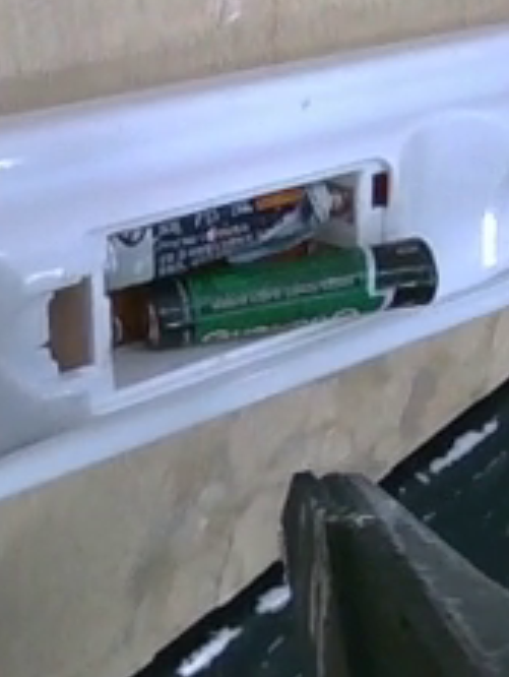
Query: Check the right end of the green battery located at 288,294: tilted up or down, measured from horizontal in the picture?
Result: up
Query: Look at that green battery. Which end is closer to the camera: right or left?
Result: the left end
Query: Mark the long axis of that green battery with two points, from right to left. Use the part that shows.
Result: 435,267 and 144,320
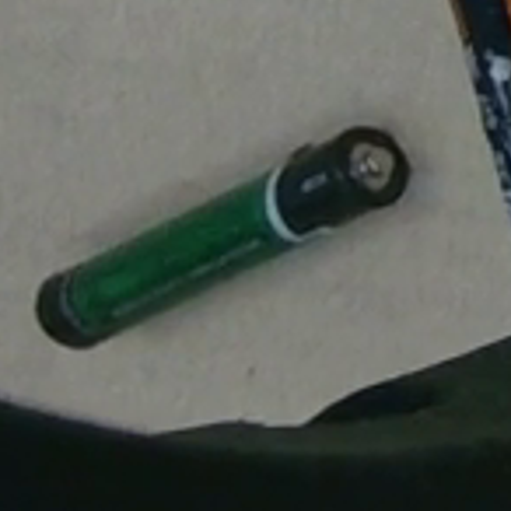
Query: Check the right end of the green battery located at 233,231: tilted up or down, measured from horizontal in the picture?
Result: up
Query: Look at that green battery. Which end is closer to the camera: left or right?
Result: the right end
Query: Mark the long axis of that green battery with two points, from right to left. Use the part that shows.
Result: 400,149 and 41,325
